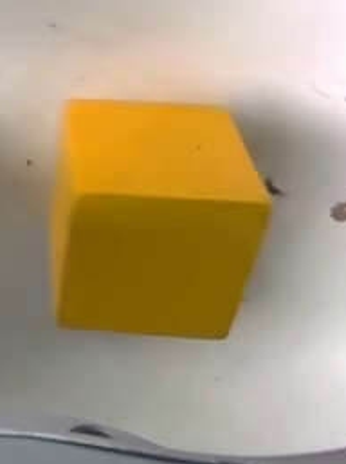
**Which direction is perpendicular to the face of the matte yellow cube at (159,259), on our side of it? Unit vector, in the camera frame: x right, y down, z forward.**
[0.17, 0.60, -0.78]

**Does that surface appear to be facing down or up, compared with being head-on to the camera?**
down

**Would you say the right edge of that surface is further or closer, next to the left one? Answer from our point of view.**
further

